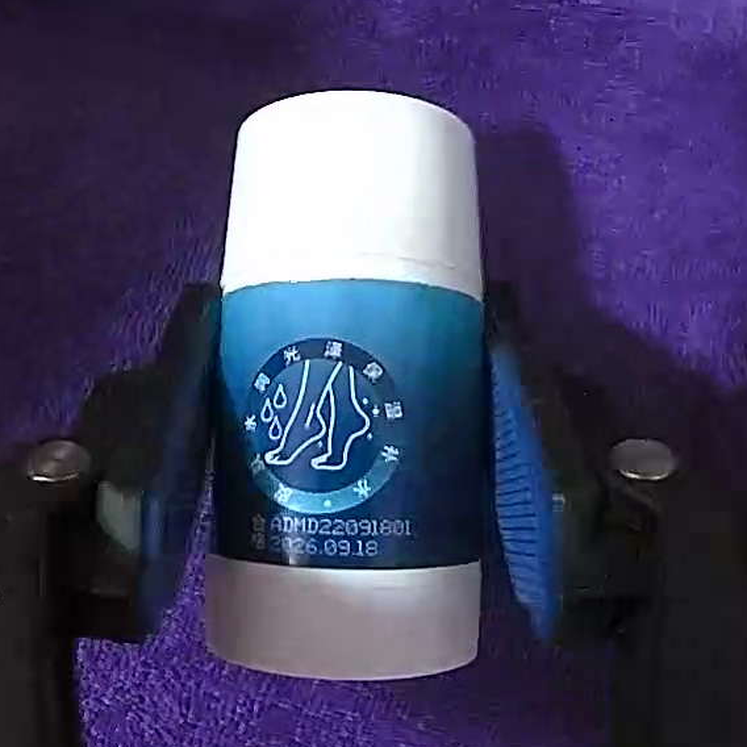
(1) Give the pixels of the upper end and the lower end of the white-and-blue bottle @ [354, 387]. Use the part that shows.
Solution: [360, 92] and [346, 679]
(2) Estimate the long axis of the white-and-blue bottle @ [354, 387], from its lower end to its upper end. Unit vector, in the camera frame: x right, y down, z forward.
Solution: x=0.02, y=-1.00, z=0.09
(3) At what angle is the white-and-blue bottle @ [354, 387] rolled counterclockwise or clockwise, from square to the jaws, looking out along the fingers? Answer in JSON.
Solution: {"direction": "clockwise", "degrees": 2}
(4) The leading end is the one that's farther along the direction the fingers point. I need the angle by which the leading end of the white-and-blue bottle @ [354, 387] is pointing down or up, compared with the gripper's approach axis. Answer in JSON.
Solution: {"direction": "up", "degrees": 51}
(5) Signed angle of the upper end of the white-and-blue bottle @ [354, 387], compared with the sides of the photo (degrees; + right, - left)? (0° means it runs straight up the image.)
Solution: 1
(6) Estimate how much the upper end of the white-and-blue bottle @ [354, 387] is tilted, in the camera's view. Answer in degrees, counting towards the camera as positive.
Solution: -5
